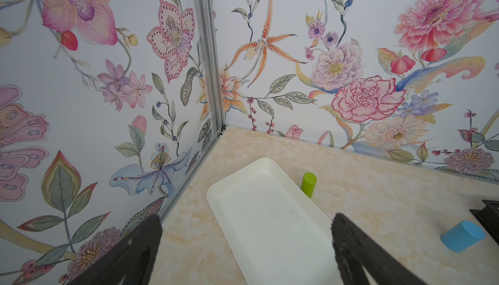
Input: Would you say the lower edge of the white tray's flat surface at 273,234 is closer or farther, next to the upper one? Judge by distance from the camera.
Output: closer
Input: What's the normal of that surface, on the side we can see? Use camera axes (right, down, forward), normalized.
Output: x=-0.01, y=-0.75, z=-0.66
